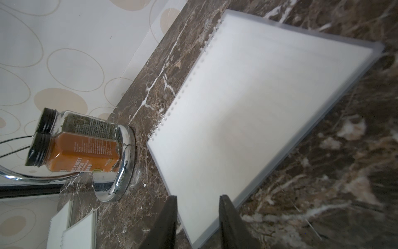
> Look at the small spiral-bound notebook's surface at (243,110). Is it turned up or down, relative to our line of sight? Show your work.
Normal (right, down, forward): [-0.61, -0.25, -0.75]
Result: Up.
